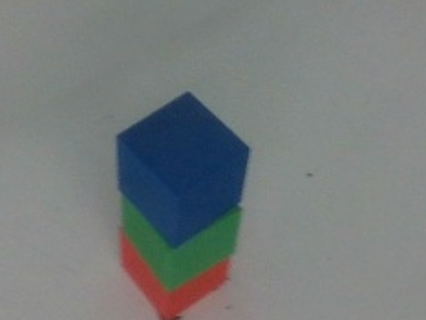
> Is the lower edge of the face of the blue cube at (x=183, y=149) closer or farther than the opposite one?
Closer.
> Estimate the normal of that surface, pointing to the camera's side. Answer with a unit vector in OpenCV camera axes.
[0.06, -0.47, -0.88]
